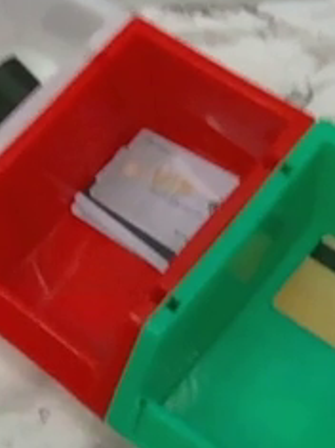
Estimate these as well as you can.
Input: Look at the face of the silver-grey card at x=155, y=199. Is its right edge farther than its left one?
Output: no
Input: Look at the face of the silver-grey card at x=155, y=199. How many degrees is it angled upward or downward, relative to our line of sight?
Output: upward by 30 degrees
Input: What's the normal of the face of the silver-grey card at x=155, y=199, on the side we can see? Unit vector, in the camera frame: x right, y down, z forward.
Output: x=-0.11, y=-0.47, z=-0.87
